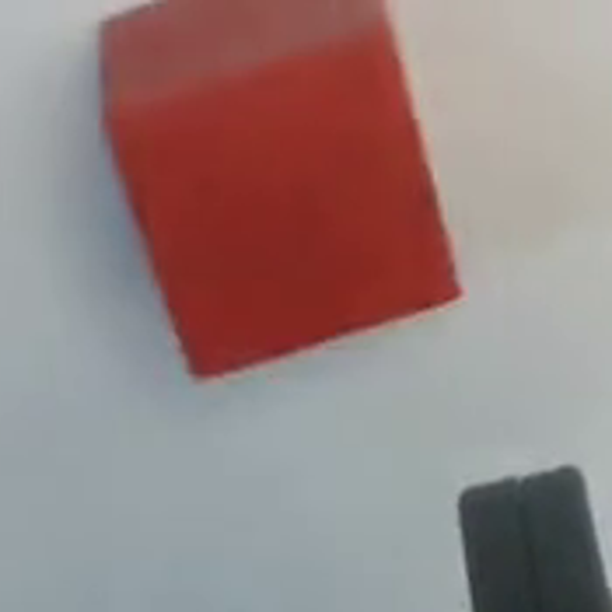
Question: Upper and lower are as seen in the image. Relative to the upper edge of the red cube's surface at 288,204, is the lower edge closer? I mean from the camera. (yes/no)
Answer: no

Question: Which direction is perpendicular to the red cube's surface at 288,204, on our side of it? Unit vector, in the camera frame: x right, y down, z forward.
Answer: [0.06, 0.44, -0.90]

